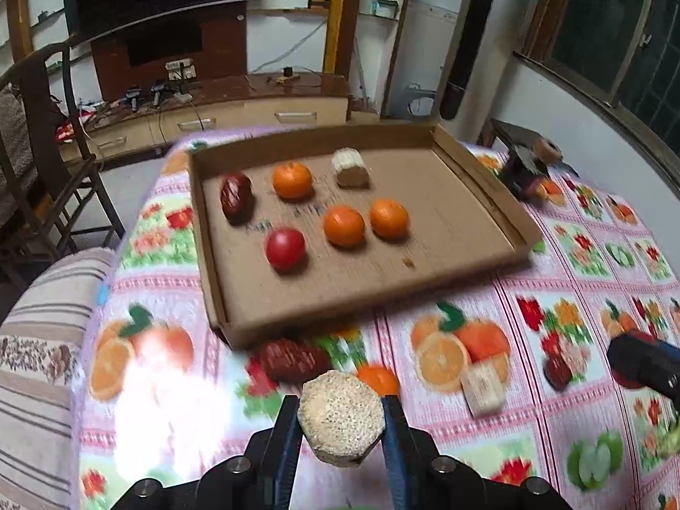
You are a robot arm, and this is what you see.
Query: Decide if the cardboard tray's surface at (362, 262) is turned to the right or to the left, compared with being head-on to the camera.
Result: Right.
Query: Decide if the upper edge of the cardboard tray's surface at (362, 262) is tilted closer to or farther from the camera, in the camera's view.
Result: Farther.
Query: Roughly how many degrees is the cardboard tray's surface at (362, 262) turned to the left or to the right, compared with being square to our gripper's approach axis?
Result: Right by 8°.
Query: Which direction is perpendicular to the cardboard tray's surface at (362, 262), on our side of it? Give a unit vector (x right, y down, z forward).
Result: [0.13, -0.63, -0.77]
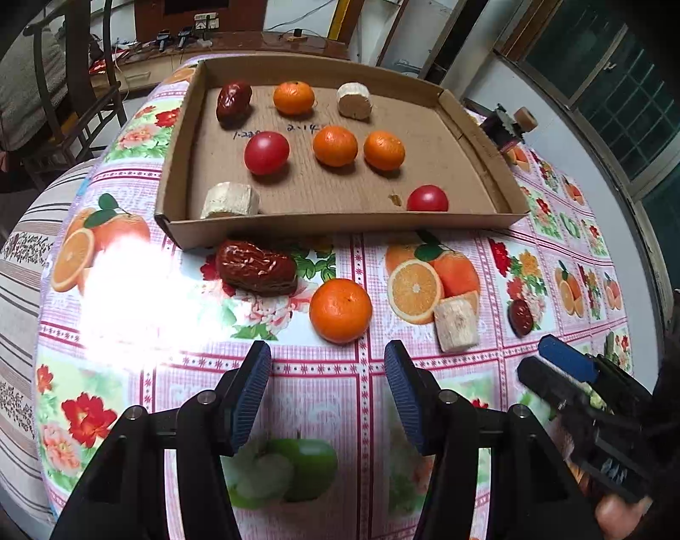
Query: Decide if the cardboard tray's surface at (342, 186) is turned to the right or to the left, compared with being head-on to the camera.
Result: Right.
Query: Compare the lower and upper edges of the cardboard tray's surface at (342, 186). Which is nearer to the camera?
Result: Lower.
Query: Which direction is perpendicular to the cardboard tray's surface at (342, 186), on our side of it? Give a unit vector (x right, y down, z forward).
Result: [0.28, -0.36, -0.89]
